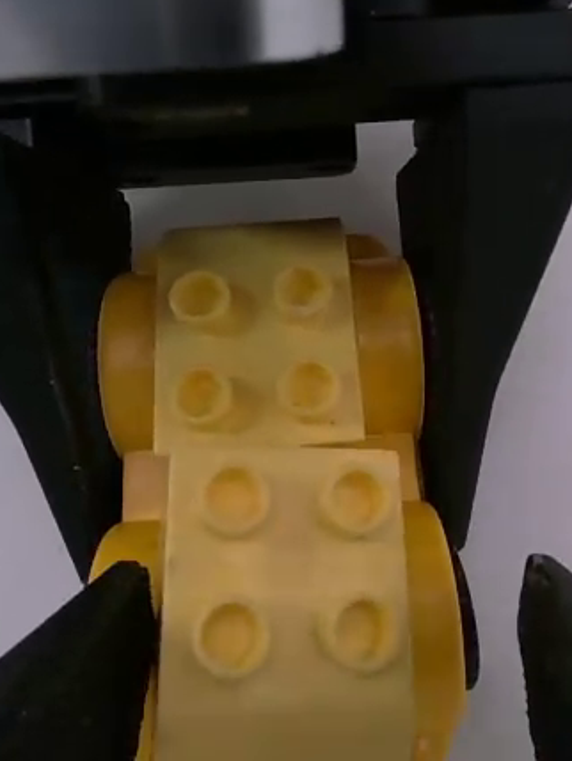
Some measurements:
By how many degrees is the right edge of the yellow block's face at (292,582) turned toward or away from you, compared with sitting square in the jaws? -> away by 7°
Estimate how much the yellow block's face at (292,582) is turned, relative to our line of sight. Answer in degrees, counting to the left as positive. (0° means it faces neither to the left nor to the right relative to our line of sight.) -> -3
